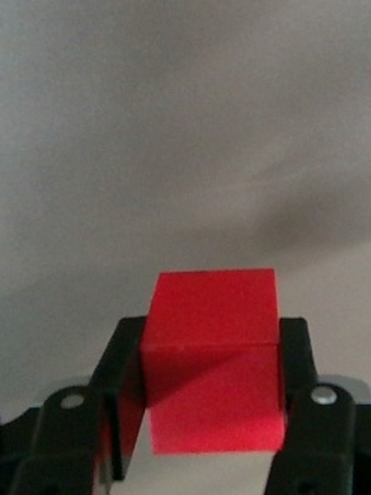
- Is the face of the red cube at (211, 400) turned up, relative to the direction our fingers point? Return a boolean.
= False
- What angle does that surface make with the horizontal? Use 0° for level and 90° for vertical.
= 9 degrees
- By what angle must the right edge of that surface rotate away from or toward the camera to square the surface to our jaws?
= Turn it away from the camera by 4 degrees
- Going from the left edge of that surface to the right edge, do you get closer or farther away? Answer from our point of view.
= Closer
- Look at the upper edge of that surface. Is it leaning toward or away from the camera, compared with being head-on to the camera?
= Toward the camera
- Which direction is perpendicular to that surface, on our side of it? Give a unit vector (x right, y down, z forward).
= x=-0.16, y=0.46, z=-0.87
